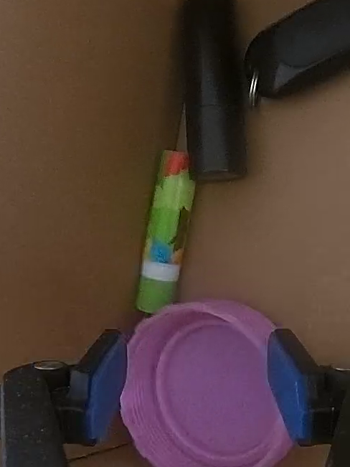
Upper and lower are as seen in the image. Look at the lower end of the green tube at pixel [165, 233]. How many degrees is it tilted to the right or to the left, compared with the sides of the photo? to the left by 10 deg
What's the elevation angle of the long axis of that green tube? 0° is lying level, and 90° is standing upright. 0 deg
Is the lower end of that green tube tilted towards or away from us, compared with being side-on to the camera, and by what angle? away from us by 7 deg
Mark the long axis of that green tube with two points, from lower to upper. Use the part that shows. [152, 316] and [180, 151]
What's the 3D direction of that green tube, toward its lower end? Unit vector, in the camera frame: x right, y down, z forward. x=-0.17, y=0.98, z=0.11
